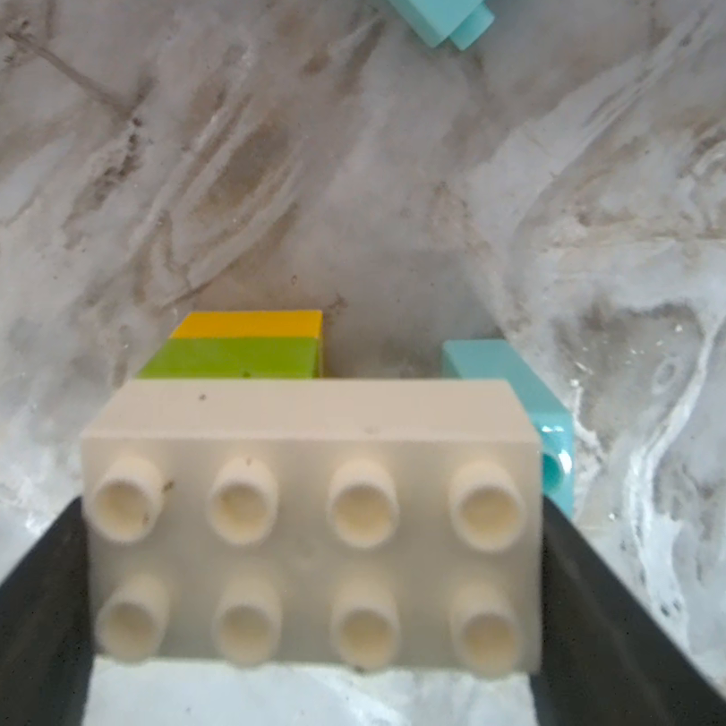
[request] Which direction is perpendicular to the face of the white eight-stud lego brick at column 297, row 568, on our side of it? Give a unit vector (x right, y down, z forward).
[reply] (0.02, 0.28, -0.96)
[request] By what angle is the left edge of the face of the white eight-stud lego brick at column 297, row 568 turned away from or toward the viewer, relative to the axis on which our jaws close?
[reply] 3 degrees away.
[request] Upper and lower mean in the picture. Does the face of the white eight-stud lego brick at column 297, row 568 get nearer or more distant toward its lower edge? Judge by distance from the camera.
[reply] More distant.
